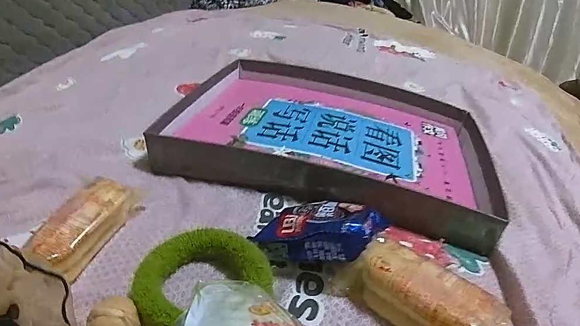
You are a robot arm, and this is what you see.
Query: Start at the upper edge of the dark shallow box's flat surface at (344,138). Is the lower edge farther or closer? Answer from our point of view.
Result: closer
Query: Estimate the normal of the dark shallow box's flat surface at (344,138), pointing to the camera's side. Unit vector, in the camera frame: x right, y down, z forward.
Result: [0.08, -0.84, -0.54]
